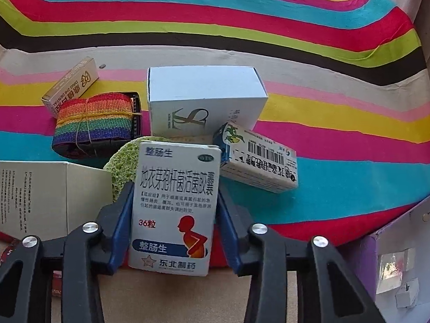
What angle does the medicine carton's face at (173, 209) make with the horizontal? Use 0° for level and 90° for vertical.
20 degrees

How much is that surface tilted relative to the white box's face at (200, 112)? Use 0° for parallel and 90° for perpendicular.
65 degrees

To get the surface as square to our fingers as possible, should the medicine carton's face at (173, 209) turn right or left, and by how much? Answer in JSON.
{"turn": "right", "degrees": 4}

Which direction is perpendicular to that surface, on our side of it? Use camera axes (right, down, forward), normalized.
[0.13, -0.13, -0.98]

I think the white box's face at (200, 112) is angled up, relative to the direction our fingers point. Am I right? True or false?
false

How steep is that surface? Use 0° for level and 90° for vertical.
85 degrees

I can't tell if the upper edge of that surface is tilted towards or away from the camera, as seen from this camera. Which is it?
towards

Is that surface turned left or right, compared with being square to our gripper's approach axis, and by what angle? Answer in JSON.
{"direction": "right", "degrees": 5}

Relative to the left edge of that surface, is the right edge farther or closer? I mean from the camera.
farther

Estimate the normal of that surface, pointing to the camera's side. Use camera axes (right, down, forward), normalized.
[0.19, 0.83, -0.52]

